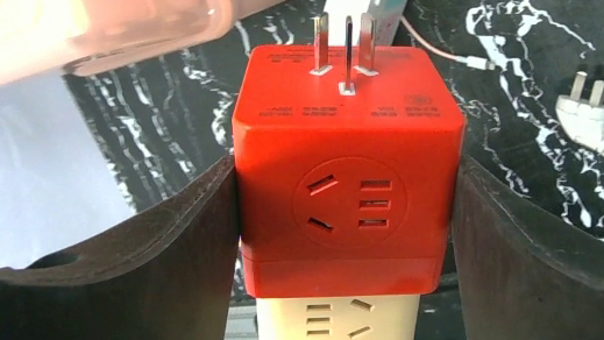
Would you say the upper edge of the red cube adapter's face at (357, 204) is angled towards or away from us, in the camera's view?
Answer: Towards
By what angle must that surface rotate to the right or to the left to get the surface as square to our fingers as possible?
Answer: Turn it 4 deg left
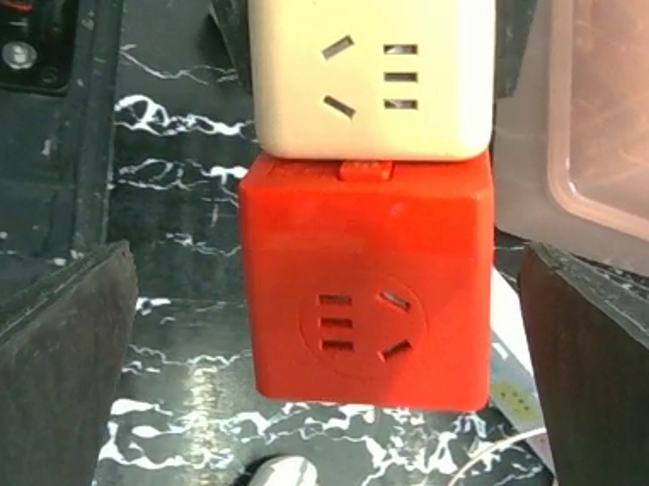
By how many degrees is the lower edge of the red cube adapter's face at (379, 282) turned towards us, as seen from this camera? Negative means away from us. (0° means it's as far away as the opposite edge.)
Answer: -27
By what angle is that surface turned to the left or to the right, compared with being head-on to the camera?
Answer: 6 deg left
